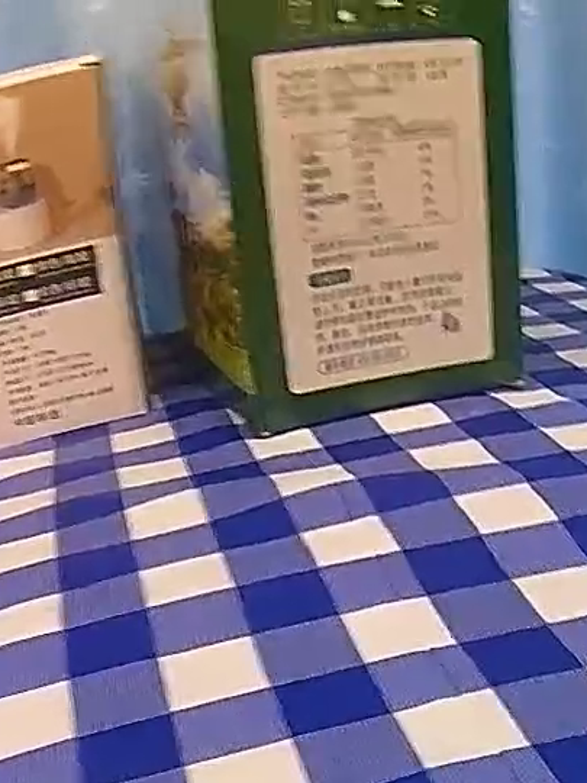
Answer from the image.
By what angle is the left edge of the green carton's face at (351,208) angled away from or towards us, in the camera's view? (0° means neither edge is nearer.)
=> 18 deg towards us
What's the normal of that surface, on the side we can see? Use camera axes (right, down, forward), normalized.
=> (0.26, 0.25, -0.93)
